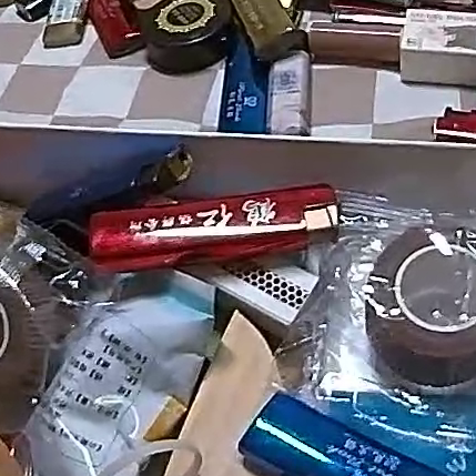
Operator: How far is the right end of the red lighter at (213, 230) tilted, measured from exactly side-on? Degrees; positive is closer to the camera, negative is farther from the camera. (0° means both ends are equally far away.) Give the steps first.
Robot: Ends: right (339, 211); left (87, 246)
Axis, left to right (right, down, forward): x=0.99, y=-0.14, z=-0.04
Result: 4
